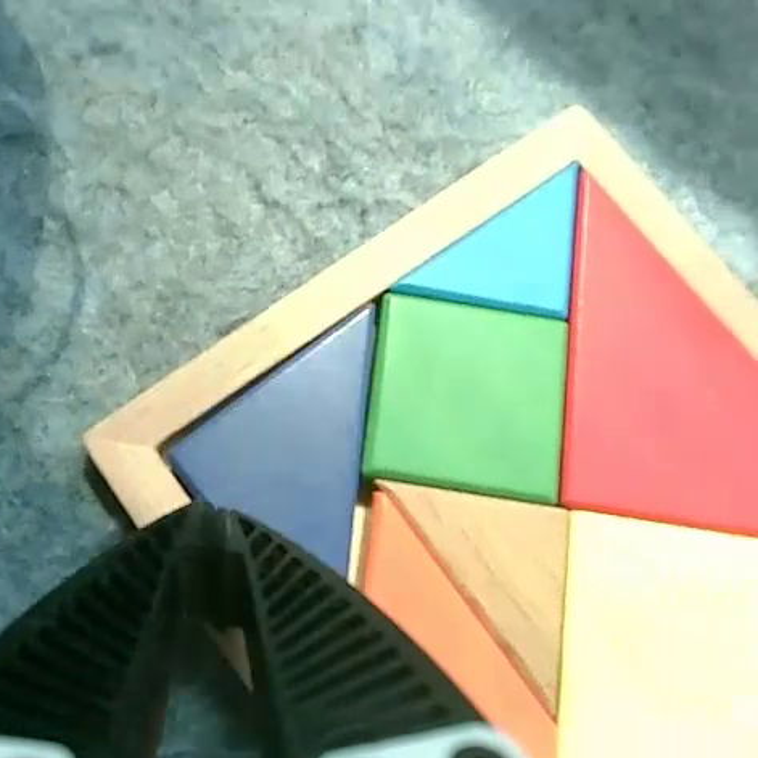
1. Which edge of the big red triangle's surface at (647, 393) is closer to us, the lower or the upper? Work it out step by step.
Normal (right, down, forward): x=0.21, y=-0.26, z=-0.94
Result: The lower edge.
